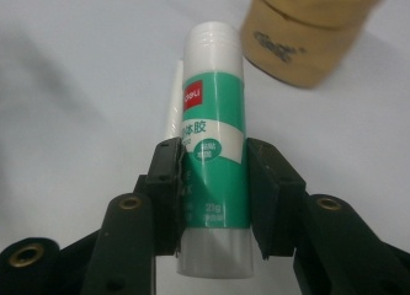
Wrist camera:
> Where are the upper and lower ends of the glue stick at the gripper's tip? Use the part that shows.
213,22 and 214,278
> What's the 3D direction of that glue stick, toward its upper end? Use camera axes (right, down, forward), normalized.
x=0.01, y=-0.95, z=0.32
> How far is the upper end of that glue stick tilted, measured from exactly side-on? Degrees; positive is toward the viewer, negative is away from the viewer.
-23
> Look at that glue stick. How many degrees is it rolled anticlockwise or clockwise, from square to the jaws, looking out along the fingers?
clockwise by 2°
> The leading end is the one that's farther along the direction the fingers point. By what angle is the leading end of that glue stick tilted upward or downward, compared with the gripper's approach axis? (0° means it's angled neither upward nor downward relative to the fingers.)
upward by 53°
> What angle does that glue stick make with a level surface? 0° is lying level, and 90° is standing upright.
8°
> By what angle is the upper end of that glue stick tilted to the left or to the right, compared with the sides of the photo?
0°
